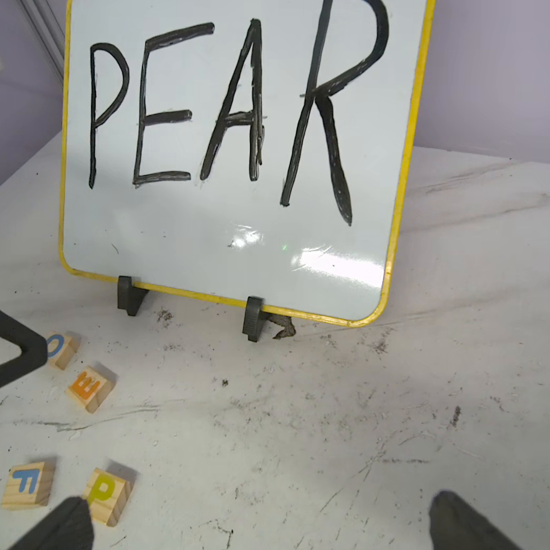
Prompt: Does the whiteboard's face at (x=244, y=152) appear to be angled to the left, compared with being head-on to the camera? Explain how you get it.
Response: Normal (right, down, forward): x=-0.32, y=0.00, z=-0.95
Result: Yes

